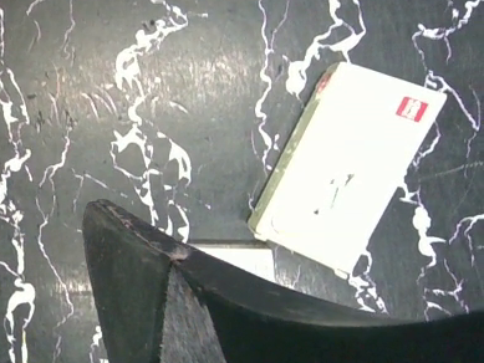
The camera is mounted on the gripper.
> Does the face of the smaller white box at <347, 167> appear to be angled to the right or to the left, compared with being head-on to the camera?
Right
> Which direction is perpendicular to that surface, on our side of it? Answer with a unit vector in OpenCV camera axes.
[0.10, 0.04, -0.99]
